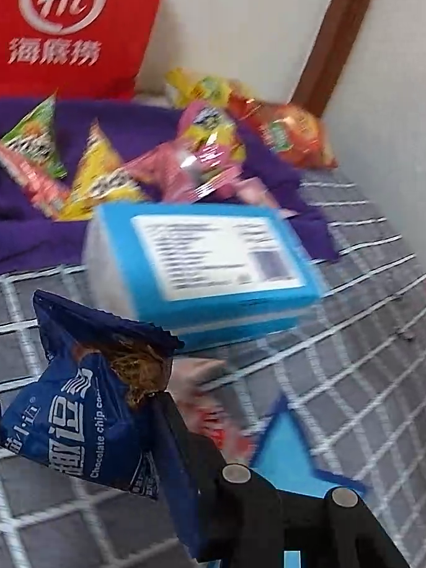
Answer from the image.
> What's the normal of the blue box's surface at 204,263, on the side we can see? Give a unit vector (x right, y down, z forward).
x=0.44, y=-0.56, z=-0.70
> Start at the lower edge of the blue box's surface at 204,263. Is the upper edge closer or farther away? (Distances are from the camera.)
farther away
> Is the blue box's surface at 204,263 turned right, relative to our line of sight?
yes
